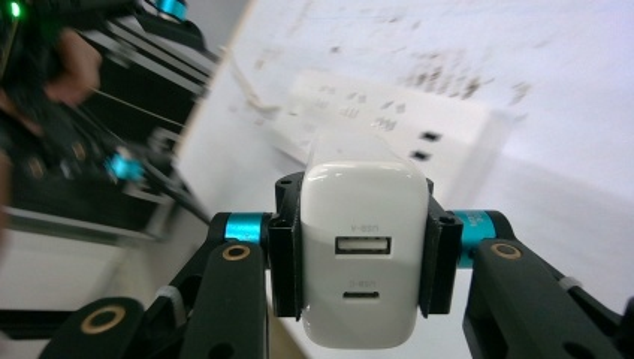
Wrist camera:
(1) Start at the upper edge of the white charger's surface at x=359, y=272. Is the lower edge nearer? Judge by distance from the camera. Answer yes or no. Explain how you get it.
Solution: Normal (right, down, forward): x=-0.03, y=0.25, z=-0.97
Result: No.
